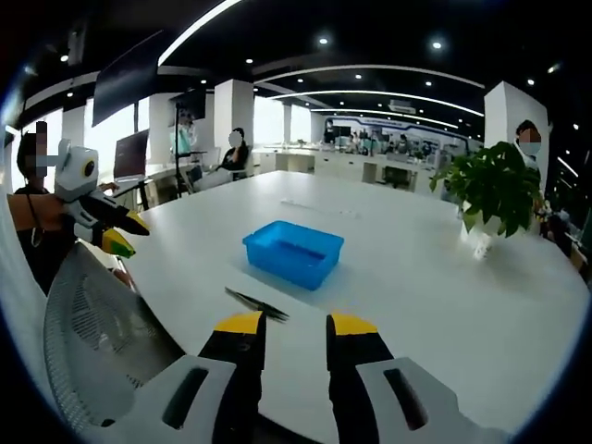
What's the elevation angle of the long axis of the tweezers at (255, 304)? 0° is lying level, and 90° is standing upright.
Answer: 0°
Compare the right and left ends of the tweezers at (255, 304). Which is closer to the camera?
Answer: the right end
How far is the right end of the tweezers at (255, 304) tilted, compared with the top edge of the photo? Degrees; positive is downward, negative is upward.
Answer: 25
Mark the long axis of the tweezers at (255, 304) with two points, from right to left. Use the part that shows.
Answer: (288, 319) and (224, 288)
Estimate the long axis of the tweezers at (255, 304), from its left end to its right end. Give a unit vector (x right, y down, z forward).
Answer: (0.89, 0.20, -0.41)
